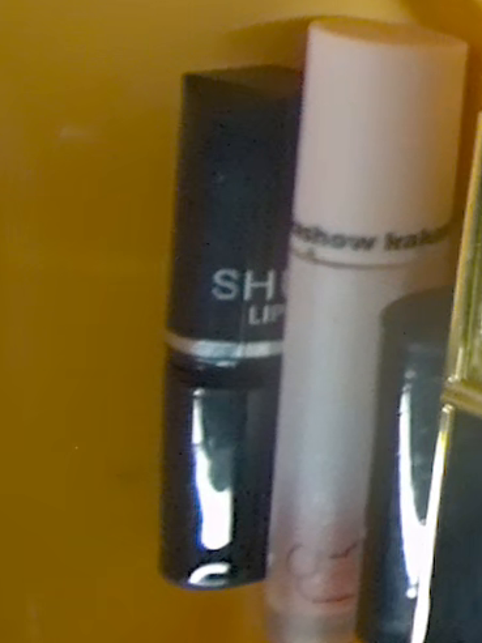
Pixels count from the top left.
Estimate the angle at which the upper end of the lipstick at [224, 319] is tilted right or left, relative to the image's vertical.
right by 3°

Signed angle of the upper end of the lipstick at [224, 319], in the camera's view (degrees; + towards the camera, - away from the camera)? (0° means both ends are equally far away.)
23

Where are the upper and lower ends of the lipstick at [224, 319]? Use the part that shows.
[237, 64] and [211, 591]

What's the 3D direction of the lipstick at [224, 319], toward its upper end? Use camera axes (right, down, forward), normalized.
[-0.01, -0.92, -0.38]

